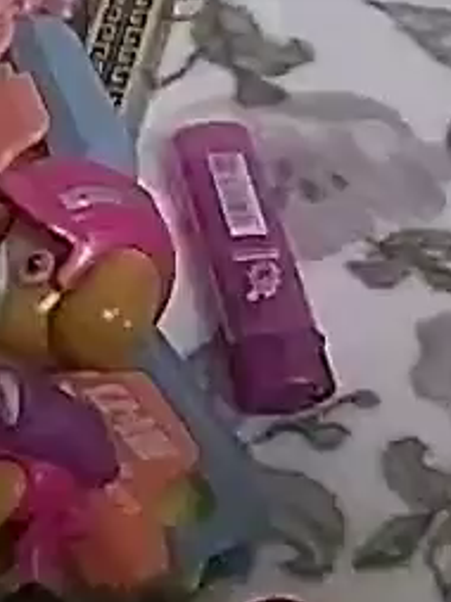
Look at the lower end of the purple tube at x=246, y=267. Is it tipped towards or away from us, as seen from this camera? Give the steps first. Ends: lower x=290, y=414; upper x=199, y=120
Axis, upper to lower (right, down, forward): x=0.22, y=0.76, z=-0.61
Result: towards
